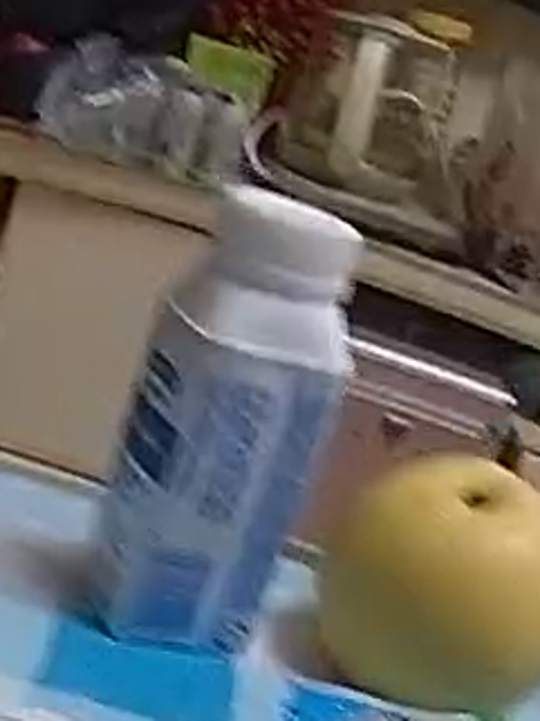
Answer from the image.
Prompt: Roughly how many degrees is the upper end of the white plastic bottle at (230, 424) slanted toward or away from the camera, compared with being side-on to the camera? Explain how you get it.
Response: Ends: upper (295, 200); lower (161, 648)
Axis, lower to upper (right, down, forward): x=0.29, y=-0.94, z=-0.19
Result: Toward by 14°.

